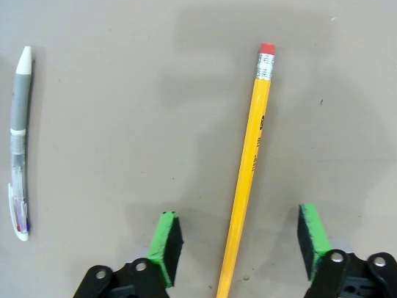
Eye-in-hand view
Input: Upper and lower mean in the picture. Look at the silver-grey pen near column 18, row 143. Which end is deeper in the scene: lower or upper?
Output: The lower end.
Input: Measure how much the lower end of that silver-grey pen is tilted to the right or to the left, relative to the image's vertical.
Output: 2° to the left.
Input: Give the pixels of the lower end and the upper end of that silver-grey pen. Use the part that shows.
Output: column 23, row 241 and column 30, row 46
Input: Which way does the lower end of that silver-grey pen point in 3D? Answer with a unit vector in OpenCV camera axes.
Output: [-0.31, 0.89, 0.34]
